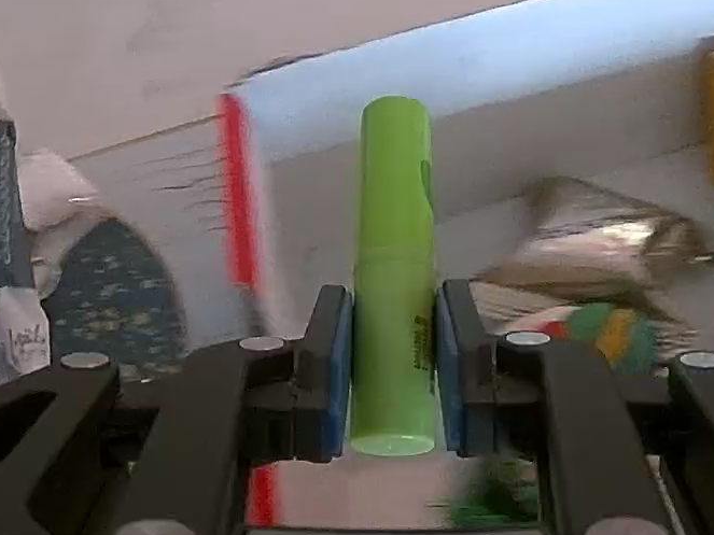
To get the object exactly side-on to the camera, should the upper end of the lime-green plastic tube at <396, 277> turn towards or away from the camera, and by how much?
turn it 35° towards the camera
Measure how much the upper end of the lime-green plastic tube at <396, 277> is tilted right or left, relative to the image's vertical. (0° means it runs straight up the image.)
1° left
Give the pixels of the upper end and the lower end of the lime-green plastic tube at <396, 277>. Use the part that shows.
<394, 96> and <398, 457>
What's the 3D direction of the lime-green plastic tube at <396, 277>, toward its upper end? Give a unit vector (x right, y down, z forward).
[0.02, -0.83, 0.55]
